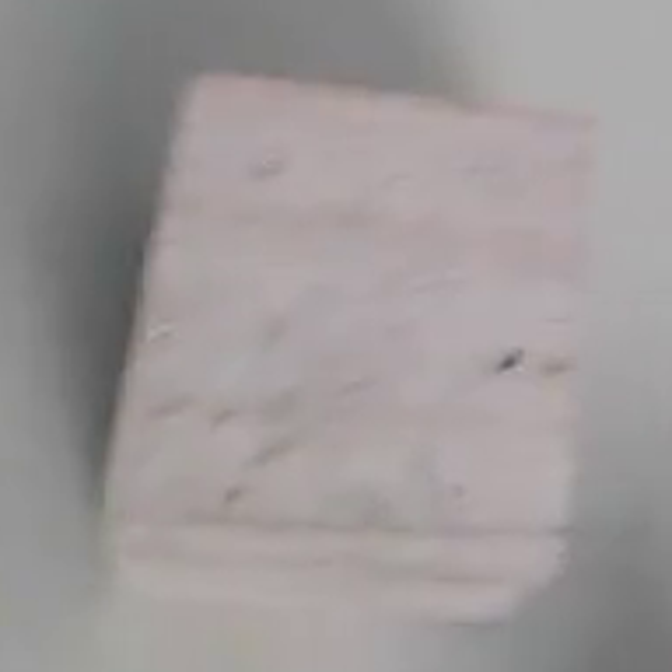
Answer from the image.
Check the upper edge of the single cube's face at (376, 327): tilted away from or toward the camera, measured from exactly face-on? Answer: Away from the camera.
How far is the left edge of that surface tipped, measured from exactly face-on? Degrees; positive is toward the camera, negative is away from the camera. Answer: 4
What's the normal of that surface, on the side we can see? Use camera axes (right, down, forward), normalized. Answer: x=0.05, y=-0.20, z=-0.98
